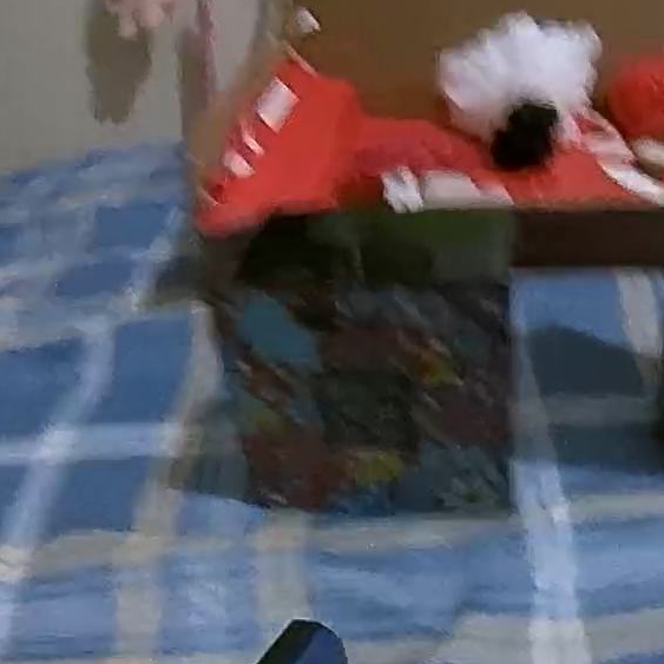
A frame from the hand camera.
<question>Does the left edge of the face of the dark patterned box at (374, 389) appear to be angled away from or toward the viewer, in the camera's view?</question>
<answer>Away from the viewer.</answer>
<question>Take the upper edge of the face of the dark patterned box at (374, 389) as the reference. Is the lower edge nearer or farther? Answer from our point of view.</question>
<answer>Farther.</answer>
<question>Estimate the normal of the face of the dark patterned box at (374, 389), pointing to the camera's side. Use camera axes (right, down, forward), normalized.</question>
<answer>x=-0.21, y=0.52, z=-0.83</answer>
